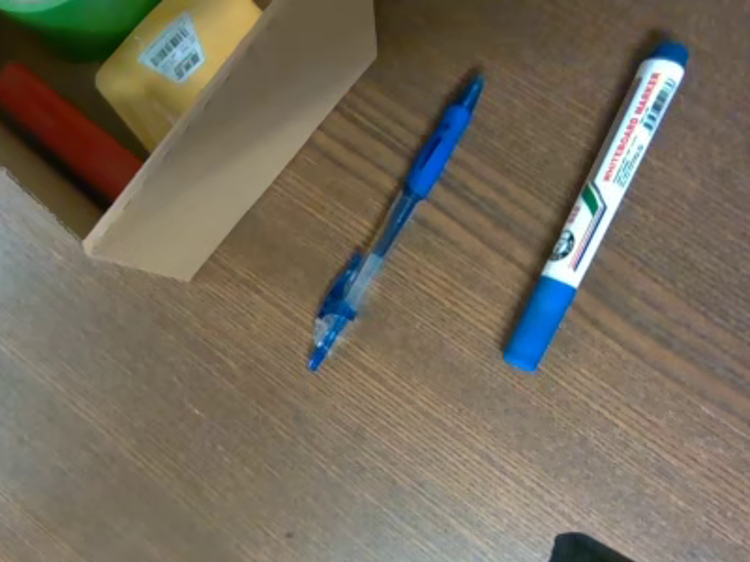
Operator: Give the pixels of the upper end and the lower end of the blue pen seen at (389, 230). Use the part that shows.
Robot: (485, 79) and (303, 364)
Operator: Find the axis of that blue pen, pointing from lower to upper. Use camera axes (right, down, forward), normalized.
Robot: [0.53, -0.85, 0.00]
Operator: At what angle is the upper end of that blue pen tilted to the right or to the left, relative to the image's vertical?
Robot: Right by 32 degrees.
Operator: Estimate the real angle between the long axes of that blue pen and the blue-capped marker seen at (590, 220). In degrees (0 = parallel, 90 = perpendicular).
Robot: 8 degrees.
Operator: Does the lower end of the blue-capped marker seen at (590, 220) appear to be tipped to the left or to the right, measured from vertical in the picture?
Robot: Left.
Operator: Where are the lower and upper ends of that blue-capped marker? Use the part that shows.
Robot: (515, 366) and (679, 44)
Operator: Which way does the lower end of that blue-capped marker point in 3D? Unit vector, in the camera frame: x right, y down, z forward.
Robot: [-0.42, 0.91, -0.04]
